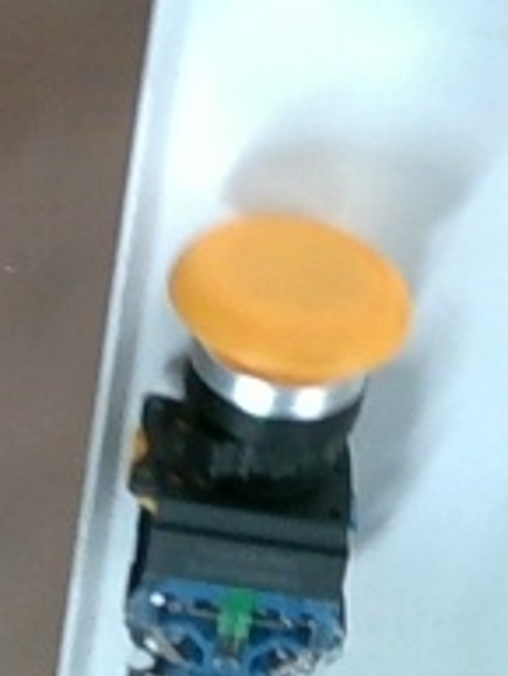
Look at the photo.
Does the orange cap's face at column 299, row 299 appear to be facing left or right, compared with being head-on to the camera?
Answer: right
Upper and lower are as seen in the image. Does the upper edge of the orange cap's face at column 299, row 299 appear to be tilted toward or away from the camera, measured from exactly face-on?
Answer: away
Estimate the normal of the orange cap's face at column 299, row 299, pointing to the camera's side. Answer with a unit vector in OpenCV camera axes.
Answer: [0.11, -0.56, -0.82]
